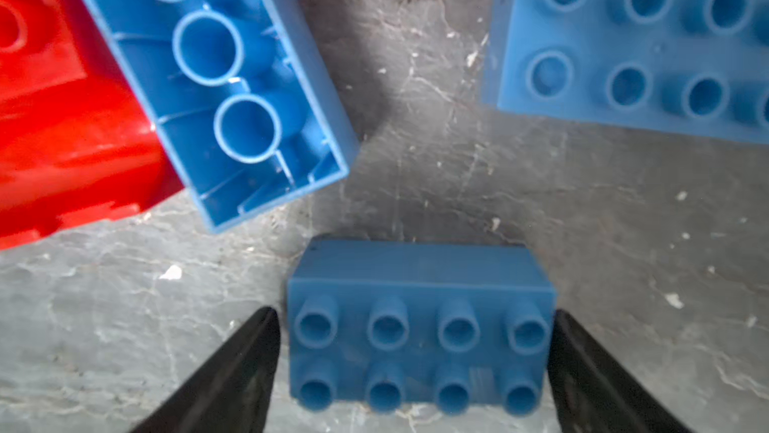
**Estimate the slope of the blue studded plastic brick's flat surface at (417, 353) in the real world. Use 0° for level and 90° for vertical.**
5°.

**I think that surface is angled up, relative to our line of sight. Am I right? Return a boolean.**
False

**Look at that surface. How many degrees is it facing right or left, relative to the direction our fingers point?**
Right by 1°.

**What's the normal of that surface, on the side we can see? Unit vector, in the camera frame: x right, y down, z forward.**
x=-0.07, y=0.35, z=-0.94

